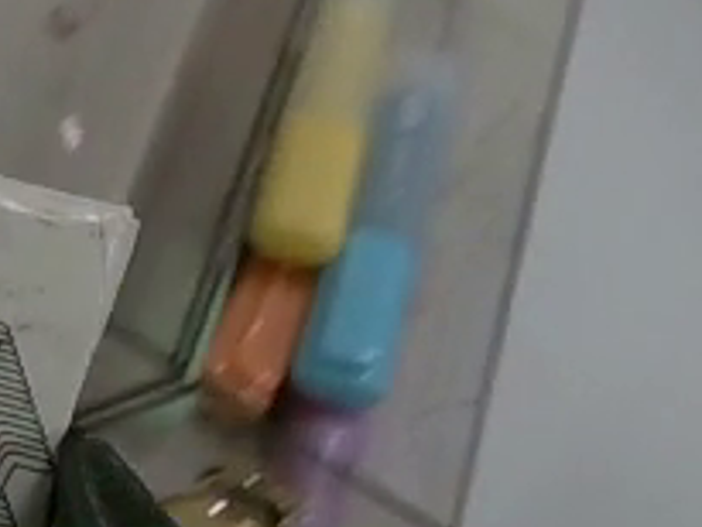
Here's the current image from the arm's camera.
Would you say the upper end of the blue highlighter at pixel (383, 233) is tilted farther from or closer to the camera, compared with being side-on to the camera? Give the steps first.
Ends: upper (435, 54); lower (333, 406)
Axis, lower to upper (right, down, forward): x=0.22, y=-0.76, z=0.61
Result: Farther from the camera.
